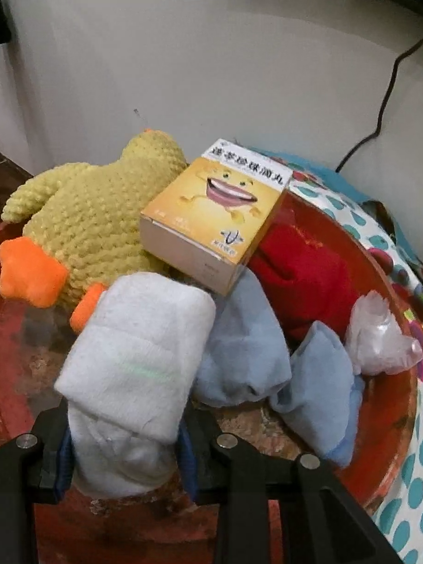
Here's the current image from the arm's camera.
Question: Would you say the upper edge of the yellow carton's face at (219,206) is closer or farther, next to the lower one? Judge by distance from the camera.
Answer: Farther.

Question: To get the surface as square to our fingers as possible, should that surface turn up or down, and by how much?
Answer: Turn it 38 degrees down.

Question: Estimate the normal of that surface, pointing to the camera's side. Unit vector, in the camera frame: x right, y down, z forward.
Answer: x=0.13, y=-0.49, z=-0.86

